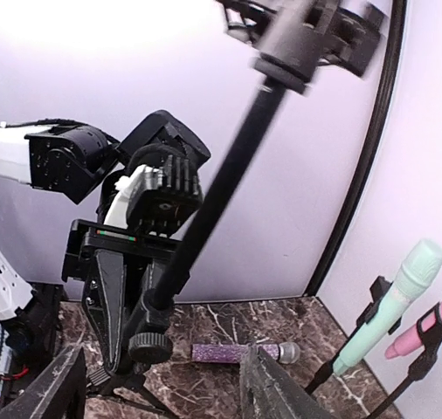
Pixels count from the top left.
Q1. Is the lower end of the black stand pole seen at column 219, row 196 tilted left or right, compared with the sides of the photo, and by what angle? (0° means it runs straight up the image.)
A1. Left by 28 deg

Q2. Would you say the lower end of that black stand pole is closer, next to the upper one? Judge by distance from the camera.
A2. No

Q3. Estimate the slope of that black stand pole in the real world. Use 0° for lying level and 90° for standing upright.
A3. 77 deg

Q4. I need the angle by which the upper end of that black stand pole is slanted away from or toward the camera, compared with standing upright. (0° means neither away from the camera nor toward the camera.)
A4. Toward by 6 deg

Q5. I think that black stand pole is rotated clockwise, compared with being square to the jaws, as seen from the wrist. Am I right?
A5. Yes

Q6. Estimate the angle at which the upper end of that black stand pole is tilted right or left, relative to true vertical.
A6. Right by 12 deg

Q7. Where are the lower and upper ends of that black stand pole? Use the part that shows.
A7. column 156, row 308 and column 277, row 81

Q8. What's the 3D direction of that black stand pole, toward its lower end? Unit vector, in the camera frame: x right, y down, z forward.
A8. [-0.43, 0.77, 0.46]

